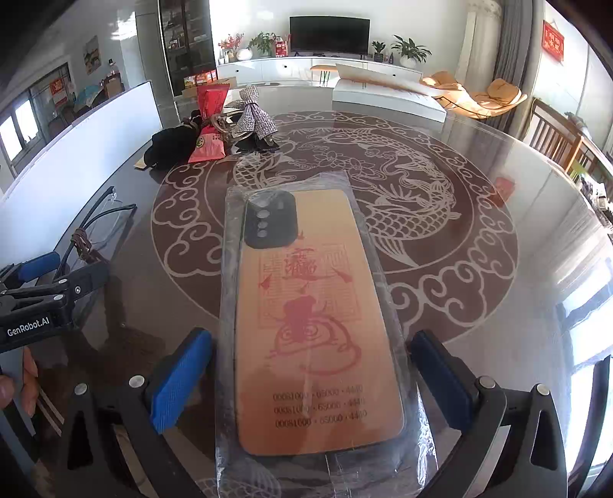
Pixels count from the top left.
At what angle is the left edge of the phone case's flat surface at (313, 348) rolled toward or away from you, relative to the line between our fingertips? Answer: 1 degree away.
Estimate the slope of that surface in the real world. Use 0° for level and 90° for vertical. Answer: 1 degree.
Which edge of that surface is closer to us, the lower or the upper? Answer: Lower.
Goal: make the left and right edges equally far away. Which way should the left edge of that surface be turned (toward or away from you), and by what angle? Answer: 0 degrees.
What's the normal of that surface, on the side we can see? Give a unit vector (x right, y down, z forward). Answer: (-0.03, -0.61, -0.80)
